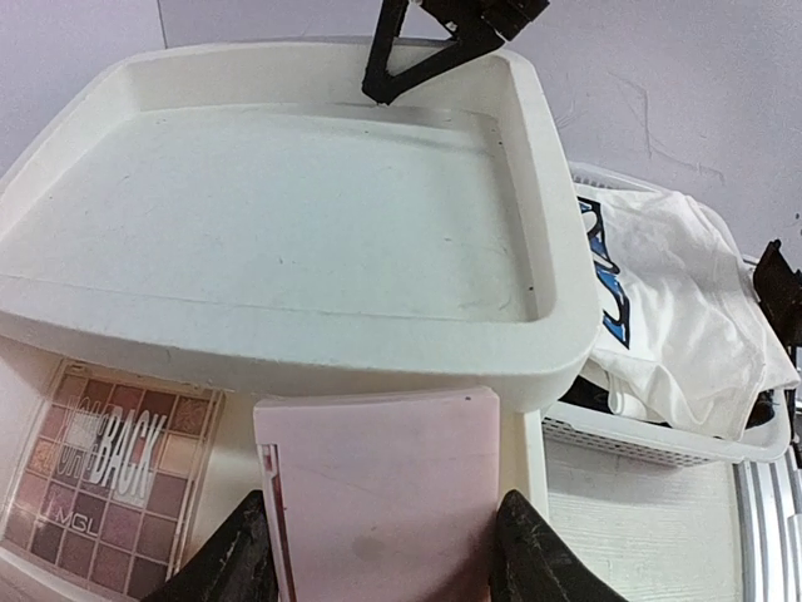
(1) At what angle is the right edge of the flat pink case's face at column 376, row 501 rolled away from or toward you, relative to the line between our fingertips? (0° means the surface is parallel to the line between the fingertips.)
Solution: 5 degrees away from me
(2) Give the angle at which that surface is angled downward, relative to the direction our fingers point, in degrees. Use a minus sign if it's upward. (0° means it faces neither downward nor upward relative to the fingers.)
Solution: -31
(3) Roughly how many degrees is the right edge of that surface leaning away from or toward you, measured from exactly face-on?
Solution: 3 degrees away from me
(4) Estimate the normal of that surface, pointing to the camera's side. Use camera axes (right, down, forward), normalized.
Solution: (0.11, -0.08, -0.99)
